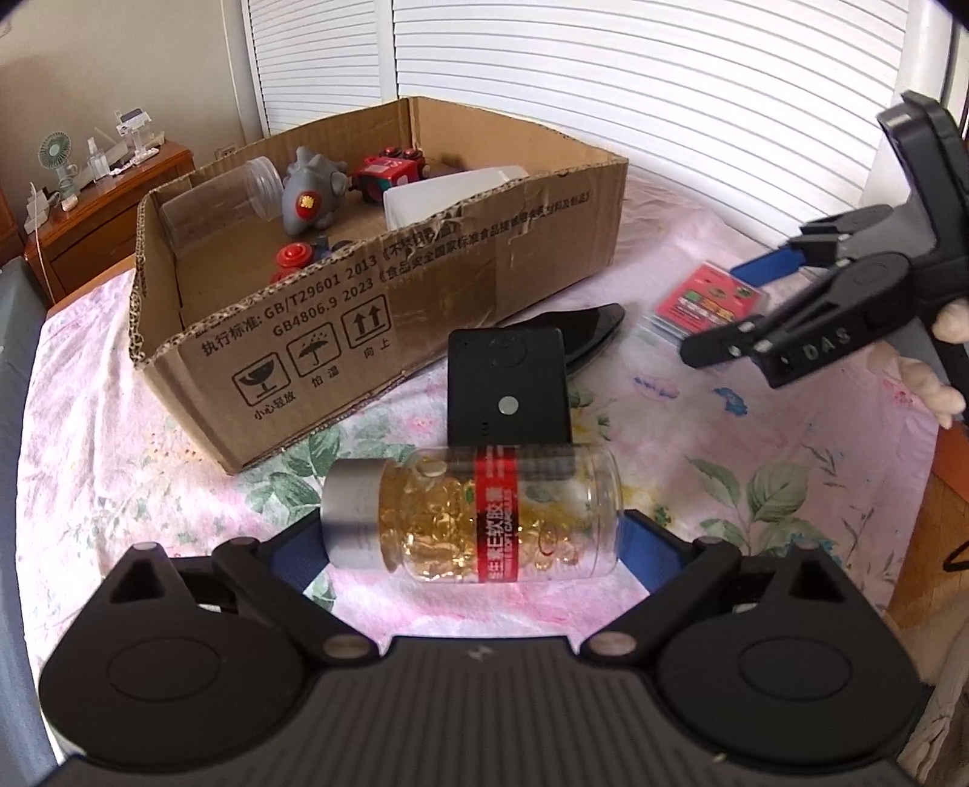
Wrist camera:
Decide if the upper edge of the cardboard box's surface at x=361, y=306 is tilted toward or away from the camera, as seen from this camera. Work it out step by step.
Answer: Normal (right, down, forward): (0.61, 0.59, -0.52)
Result: toward
